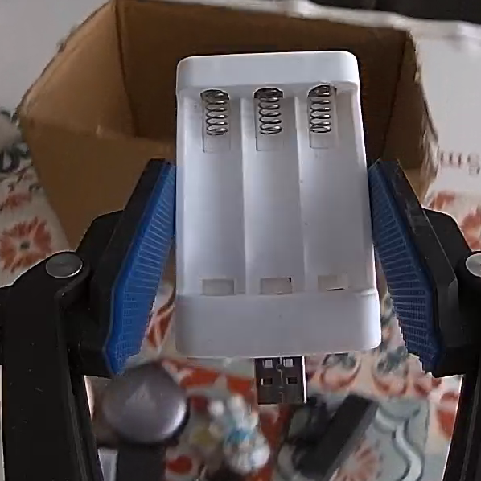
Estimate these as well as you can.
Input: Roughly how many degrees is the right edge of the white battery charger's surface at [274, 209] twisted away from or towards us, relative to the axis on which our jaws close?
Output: 1 degree towards us.
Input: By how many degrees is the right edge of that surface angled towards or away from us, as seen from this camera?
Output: 0 degrees.
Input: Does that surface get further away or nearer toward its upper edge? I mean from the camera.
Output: Further away.
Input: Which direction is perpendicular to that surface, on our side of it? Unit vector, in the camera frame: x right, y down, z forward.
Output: (-0.07, -0.17, -0.98)
